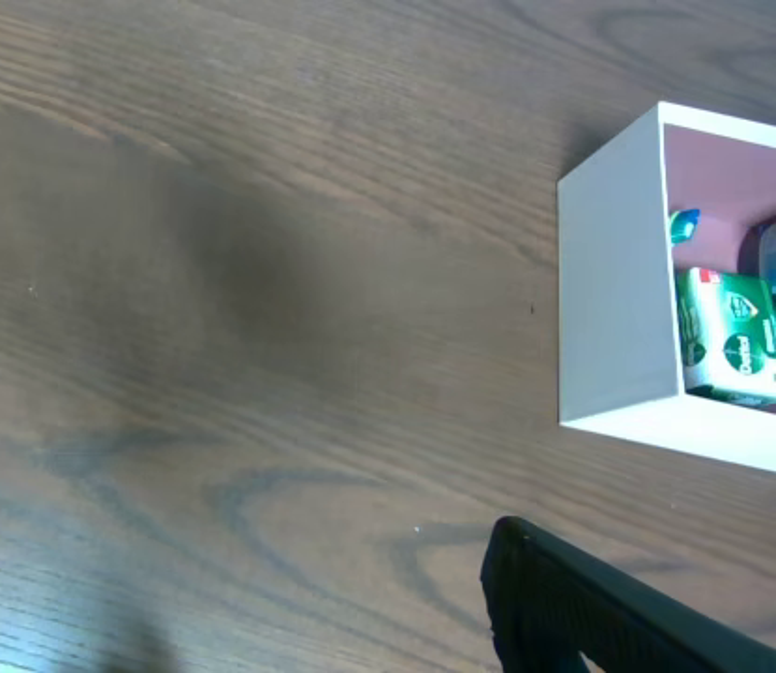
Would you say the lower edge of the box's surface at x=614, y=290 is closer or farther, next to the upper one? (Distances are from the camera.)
Closer.

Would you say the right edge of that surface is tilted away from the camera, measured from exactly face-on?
Nope.

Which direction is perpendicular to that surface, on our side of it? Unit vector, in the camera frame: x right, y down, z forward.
(-0.92, -0.21, -0.33)

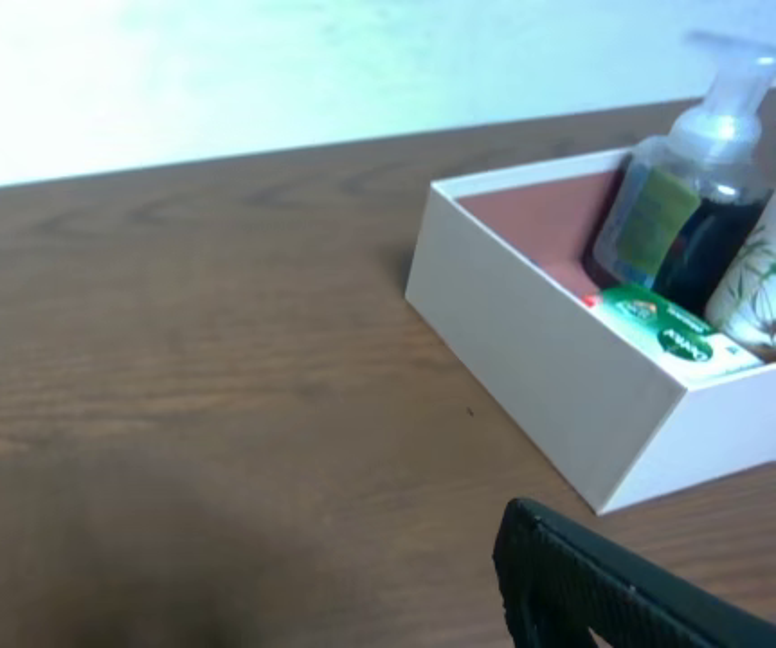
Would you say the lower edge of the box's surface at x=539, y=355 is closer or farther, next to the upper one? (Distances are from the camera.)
Farther.

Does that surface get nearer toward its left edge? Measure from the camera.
Nope.

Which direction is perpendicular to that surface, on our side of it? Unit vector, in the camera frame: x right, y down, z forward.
(-0.86, 0.21, -0.46)

